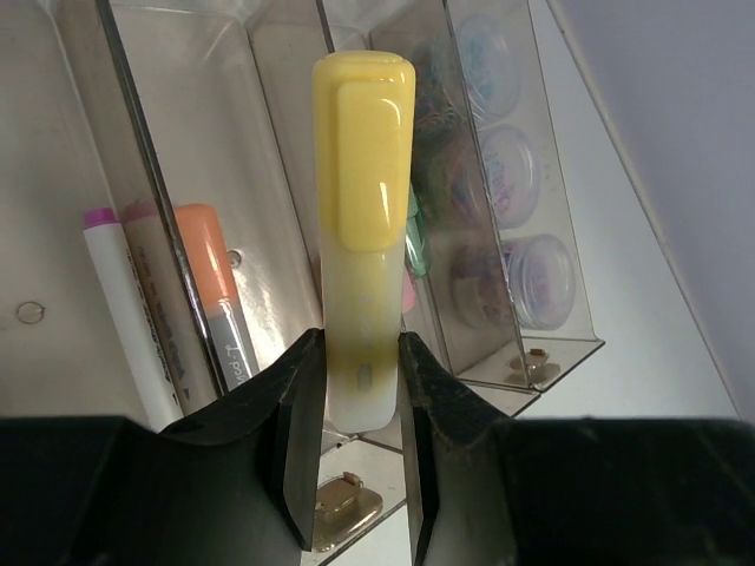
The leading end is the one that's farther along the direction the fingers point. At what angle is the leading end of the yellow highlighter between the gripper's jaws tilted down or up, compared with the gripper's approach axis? 70 deg up
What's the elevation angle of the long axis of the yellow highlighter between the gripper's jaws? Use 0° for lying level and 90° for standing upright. 27 deg
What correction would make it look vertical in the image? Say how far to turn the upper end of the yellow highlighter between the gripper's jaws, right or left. turn it 1 deg right
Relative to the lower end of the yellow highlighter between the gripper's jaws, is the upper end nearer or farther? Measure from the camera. nearer
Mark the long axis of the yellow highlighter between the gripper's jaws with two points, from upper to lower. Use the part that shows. (358,51) and (361,432)
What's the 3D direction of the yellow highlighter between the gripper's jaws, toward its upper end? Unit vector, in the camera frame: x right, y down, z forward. [0.01, -0.86, -0.51]
